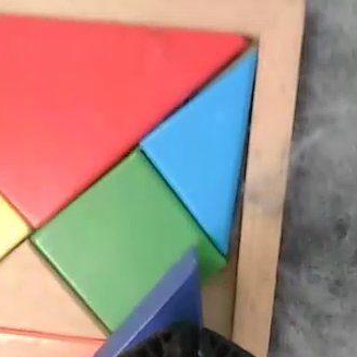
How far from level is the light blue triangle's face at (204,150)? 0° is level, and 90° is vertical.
2°
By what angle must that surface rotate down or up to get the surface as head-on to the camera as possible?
turn it up by 1°
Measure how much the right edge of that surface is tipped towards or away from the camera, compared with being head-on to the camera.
towards by 2°
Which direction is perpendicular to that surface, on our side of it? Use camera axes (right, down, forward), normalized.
(-0.09, 0.07, -0.99)
